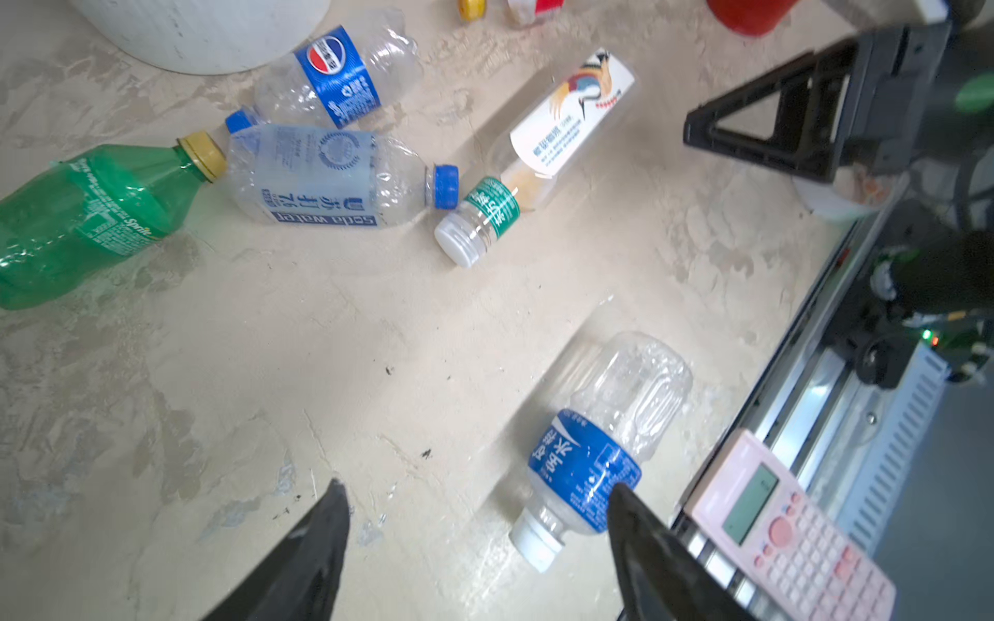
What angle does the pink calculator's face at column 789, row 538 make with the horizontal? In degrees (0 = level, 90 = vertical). 2°
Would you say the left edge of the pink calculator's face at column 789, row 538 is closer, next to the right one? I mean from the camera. Yes
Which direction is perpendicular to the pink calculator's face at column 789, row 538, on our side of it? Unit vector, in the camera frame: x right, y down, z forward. x=0.20, y=-0.19, z=-0.96
